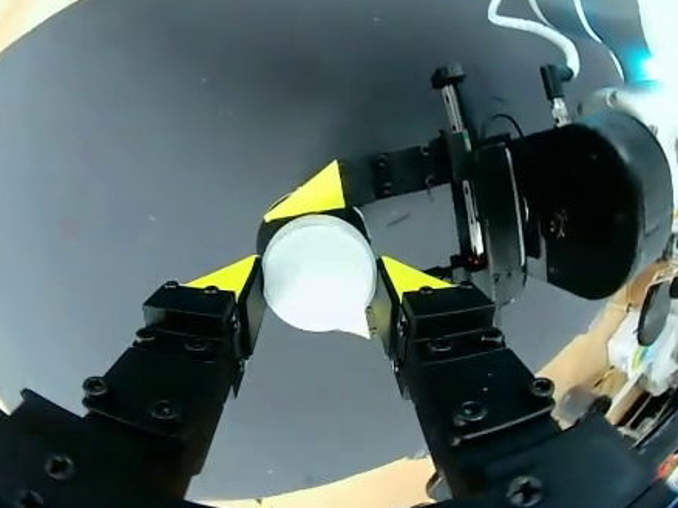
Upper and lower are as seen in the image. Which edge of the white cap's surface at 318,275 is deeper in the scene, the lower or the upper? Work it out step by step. Normal (right, down, forward): x=0.01, y=0.13, z=-0.99
Result: lower
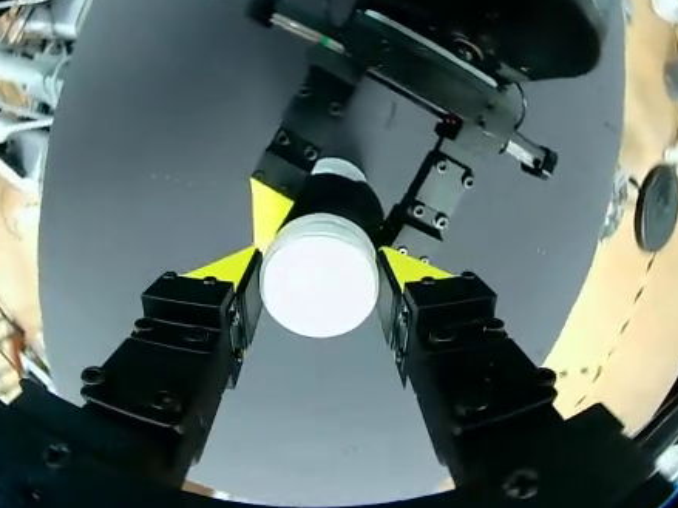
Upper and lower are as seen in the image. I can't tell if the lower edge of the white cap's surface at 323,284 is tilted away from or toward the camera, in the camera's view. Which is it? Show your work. Normal (right, down, forward): x=0.03, y=0.29, z=-0.96
Result: away
